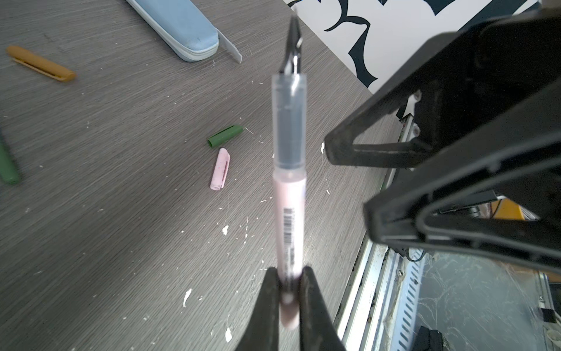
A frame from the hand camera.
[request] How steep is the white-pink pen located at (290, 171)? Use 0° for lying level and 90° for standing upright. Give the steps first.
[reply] Ends: lower (290, 328); upper (290, 16)
Axis, upper to lower (right, down, forward): (0.02, 0.93, 0.37)
Up: (0.39, -0.37, -0.85)
Result: 40°.
